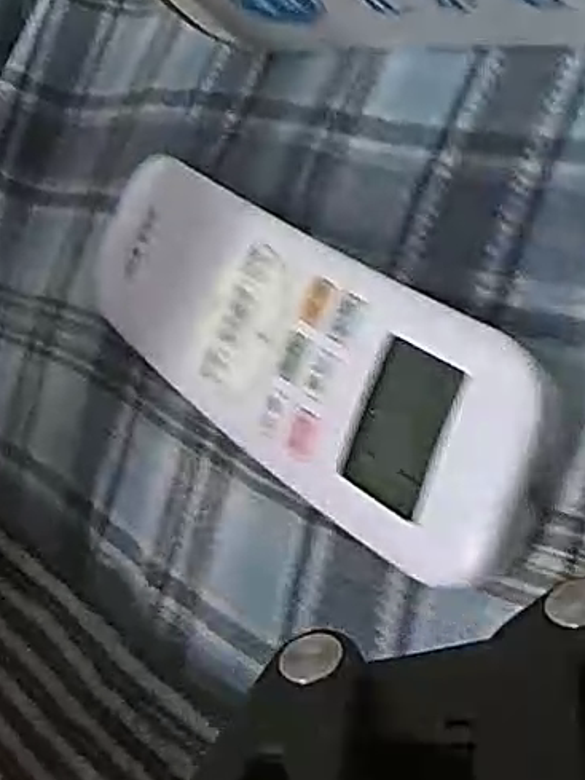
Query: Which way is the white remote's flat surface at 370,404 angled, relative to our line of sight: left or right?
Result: left
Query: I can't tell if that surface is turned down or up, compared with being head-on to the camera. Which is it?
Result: up
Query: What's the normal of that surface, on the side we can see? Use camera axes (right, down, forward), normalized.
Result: x=-0.72, y=-0.23, z=-0.66
